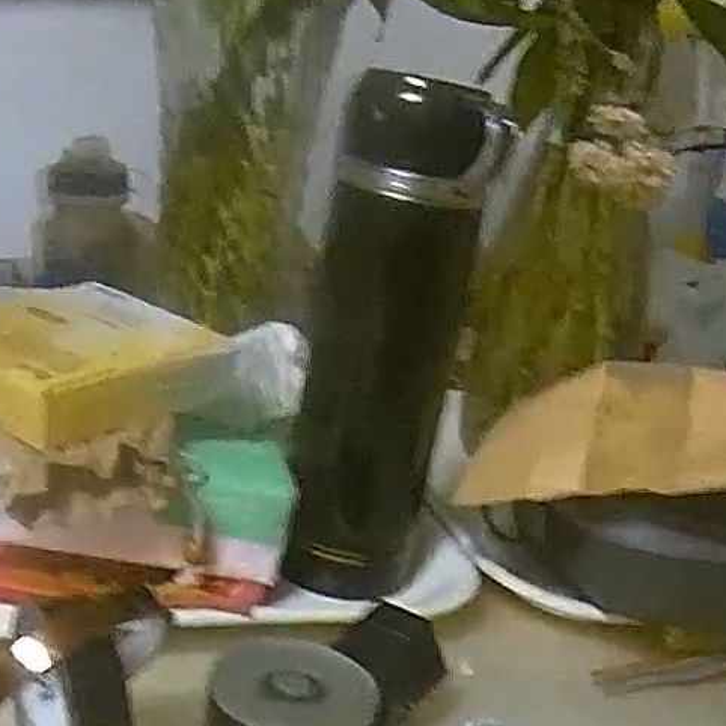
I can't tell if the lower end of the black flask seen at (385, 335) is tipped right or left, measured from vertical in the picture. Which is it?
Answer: Left.
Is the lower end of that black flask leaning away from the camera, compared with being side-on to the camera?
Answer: Yes.
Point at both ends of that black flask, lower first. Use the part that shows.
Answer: (336, 596) and (429, 78)
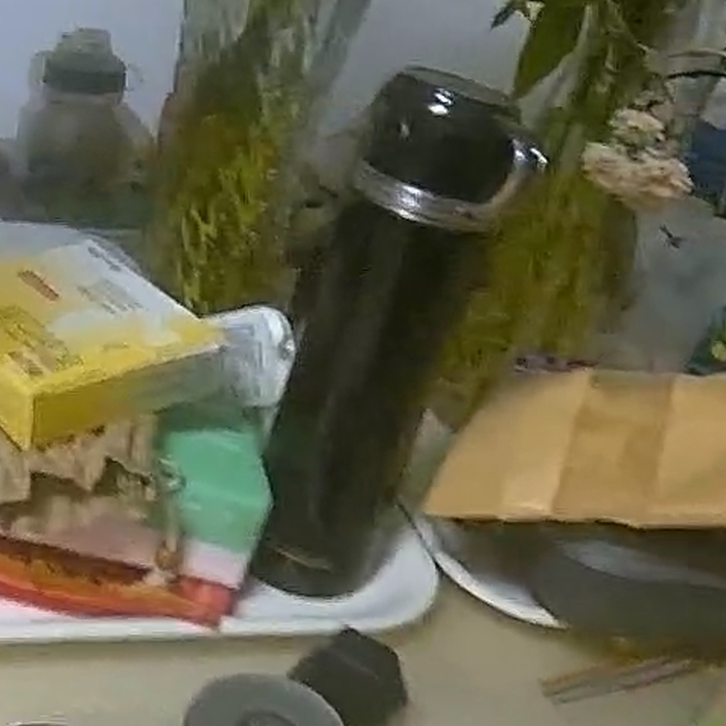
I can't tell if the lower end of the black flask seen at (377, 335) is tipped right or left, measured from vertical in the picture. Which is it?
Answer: Left.
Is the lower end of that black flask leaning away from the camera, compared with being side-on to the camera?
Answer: Yes.
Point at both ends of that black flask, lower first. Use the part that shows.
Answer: (296, 594) and (460, 78)
